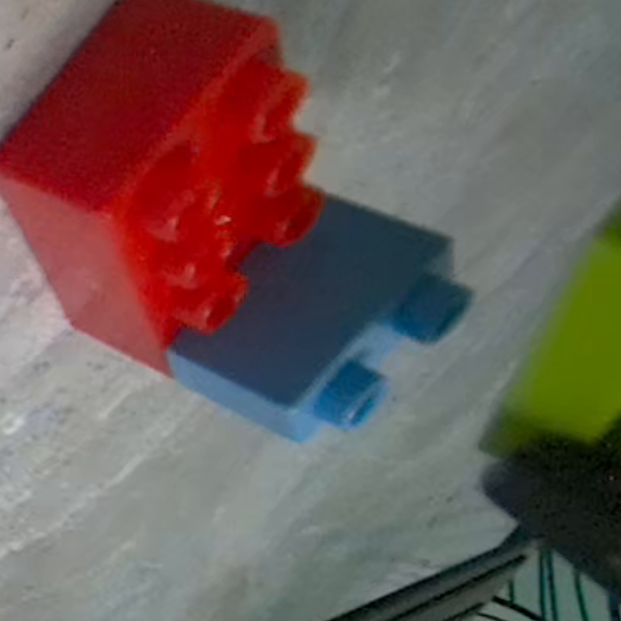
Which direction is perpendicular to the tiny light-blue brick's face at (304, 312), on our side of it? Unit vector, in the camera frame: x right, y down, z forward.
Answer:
[0.10, -0.38, -0.92]
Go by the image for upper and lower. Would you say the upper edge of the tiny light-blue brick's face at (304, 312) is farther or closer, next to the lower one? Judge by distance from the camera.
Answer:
farther
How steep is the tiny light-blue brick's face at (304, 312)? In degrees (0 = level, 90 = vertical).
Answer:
82°
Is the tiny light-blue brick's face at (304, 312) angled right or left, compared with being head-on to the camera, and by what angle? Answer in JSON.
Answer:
{"direction": "right", "degrees": 6}
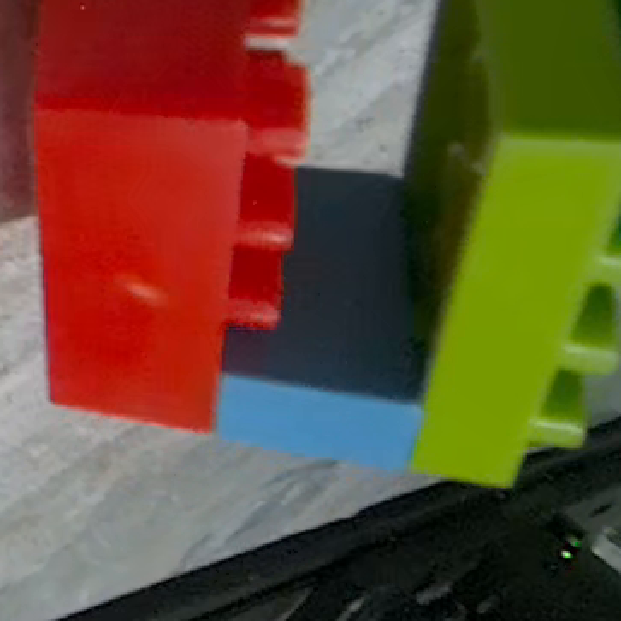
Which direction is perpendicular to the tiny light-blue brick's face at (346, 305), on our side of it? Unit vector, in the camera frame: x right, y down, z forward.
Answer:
[0.27, -0.47, -0.84]
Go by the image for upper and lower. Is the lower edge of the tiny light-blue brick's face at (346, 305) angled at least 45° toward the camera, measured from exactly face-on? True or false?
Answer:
false
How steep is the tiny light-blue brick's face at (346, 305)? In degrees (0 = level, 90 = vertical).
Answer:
83°
